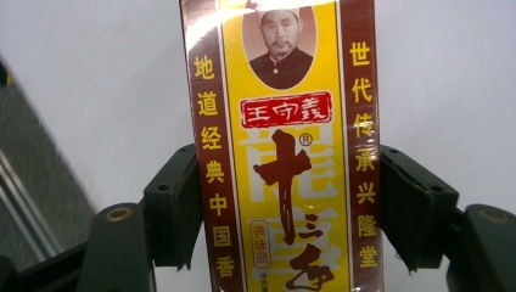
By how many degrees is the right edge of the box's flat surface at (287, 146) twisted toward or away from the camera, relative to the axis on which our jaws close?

1 degree toward the camera

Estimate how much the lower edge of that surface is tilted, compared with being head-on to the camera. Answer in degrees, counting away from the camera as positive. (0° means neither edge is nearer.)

5

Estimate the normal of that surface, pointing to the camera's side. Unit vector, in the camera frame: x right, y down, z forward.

x=-0.01, y=0.08, z=-1.00

